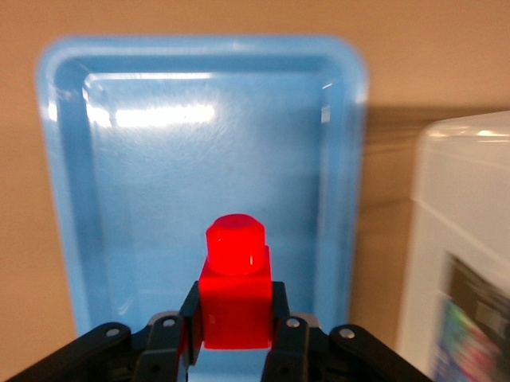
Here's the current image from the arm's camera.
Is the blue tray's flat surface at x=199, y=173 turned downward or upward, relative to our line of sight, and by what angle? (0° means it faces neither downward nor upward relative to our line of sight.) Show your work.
Normal (right, down, forward): (-0.02, 0.23, -0.97)
Result: 10° downward
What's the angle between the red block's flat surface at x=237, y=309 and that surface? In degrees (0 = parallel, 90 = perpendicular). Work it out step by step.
Normal (right, down, forward): (-0.05, 0.16, -0.99)
Other normal: (-0.02, 0.23, -0.97)
Result: 5°
